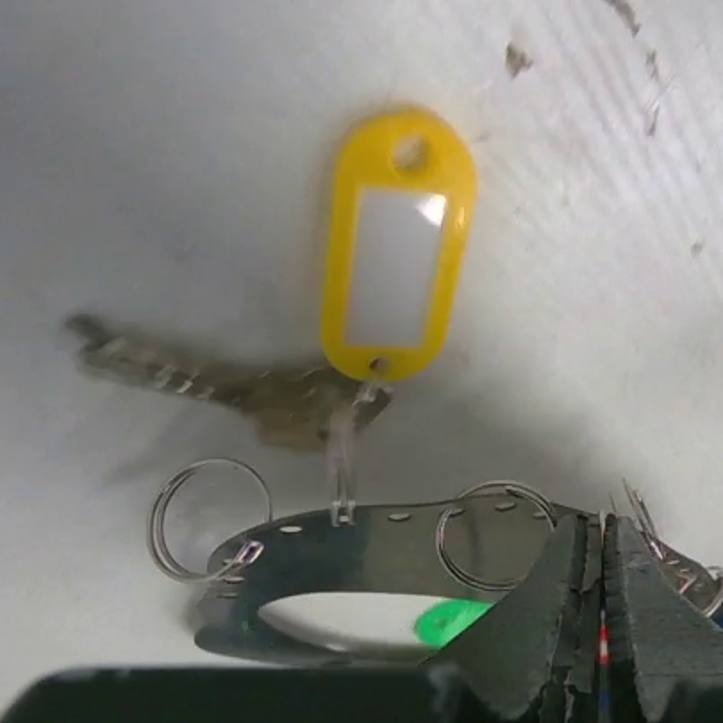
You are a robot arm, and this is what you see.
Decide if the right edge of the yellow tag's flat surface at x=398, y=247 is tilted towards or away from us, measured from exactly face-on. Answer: Away.
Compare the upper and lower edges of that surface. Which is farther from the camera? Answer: Lower.
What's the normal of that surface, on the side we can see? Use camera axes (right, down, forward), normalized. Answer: (0.21, 0.66, -0.72)
